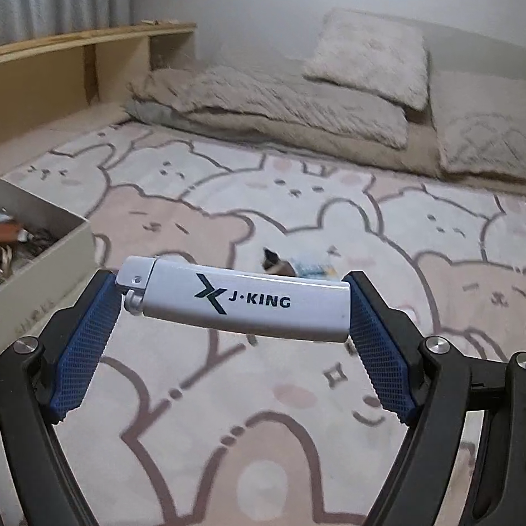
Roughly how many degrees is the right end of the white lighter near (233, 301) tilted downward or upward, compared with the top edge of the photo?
8° down
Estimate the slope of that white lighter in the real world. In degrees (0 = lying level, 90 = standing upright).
3°
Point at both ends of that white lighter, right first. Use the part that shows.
(352, 312) and (115, 280)
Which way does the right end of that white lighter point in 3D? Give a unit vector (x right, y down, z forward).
[0.99, 0.12, 0.02]
